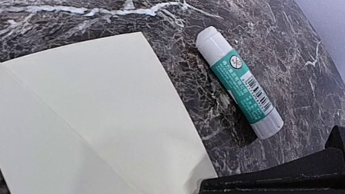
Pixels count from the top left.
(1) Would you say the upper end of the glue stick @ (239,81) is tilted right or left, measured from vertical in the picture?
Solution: Left
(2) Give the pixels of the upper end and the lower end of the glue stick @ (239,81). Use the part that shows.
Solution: (201,31) and (272,135)
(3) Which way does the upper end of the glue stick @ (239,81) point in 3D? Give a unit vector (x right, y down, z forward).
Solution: x=-0.60, y=-0.80, z=0.02
